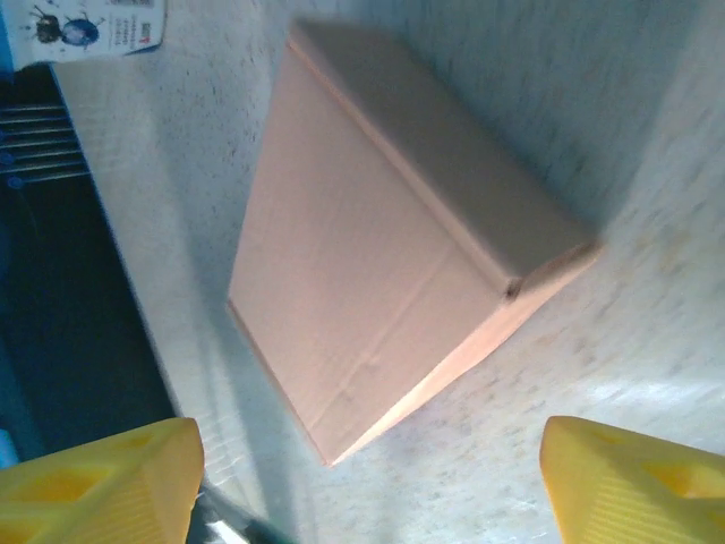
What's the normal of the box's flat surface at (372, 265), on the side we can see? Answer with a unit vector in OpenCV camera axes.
(-0.75, 0.28, -0.60)
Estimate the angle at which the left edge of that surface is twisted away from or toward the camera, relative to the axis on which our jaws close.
48° away
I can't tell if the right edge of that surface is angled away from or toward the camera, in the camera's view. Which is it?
toward
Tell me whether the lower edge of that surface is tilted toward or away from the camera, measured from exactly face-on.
away
